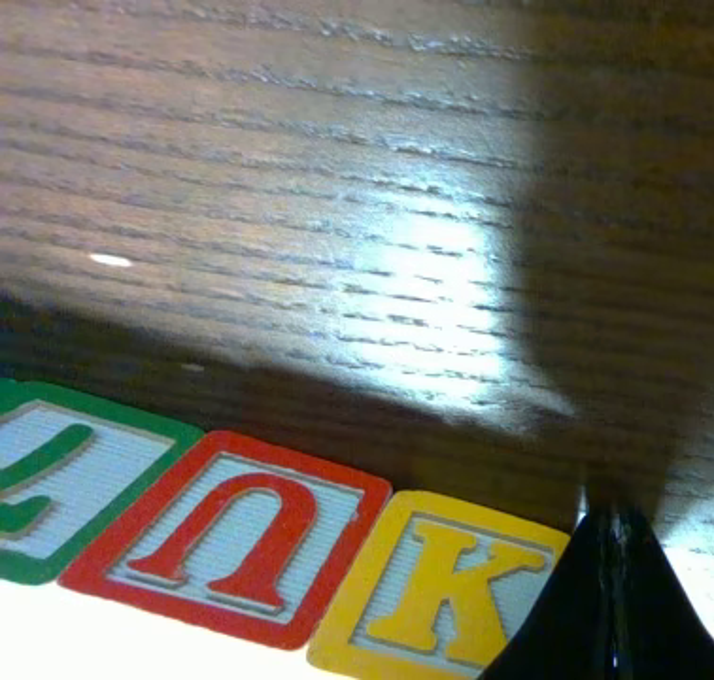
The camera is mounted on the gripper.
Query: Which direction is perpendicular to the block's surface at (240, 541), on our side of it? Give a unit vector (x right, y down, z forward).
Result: [-0.02, -0.71, -0.70]
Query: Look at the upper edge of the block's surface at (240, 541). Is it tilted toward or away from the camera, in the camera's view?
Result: Away
